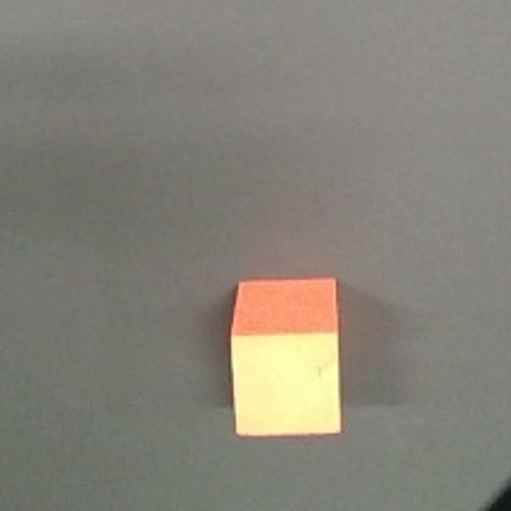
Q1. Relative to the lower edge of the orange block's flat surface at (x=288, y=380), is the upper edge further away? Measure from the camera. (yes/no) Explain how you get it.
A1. Normal (right, down, forward): (-0.06, 0.45, -0.89)
Result: no

